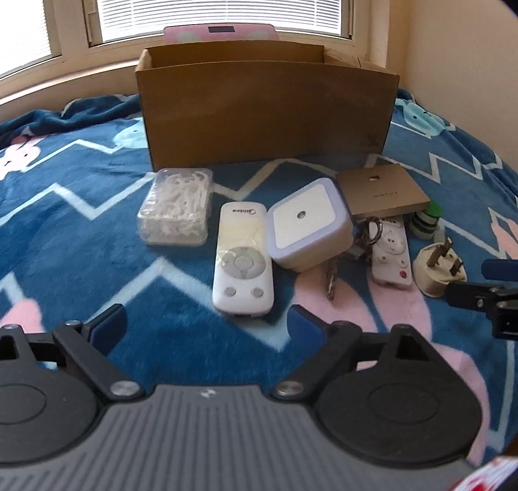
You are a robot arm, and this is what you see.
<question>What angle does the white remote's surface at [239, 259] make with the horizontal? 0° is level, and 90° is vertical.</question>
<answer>2 degrees</answer>
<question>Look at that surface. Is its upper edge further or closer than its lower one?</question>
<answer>further</answer>
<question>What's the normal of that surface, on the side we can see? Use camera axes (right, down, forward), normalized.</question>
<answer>x=0.03, y=-0.71, z=-0.70</answer>
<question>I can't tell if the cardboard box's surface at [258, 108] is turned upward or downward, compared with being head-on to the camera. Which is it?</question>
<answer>down</answer>
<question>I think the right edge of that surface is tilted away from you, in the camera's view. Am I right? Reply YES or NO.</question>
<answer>YES</answer>
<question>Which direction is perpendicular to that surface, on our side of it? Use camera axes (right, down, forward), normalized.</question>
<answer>x=0.28, y=0.74, z=-0.62</answer>
